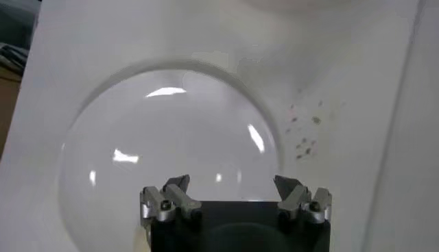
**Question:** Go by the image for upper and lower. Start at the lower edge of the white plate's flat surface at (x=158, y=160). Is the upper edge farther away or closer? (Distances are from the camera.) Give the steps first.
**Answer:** Normal (right, down, forward): [0.16, 0.08, -0.98]
Result: closer

